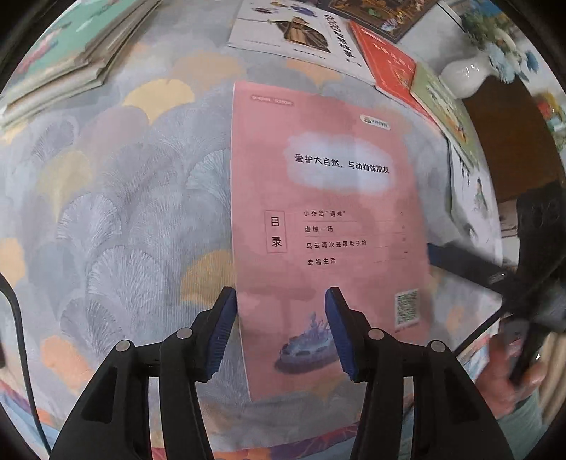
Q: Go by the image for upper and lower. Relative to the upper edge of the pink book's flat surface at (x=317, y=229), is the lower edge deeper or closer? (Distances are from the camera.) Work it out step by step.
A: Normal (right, down, forward): [0.31, -0.15, -0.94]
Result: Closer
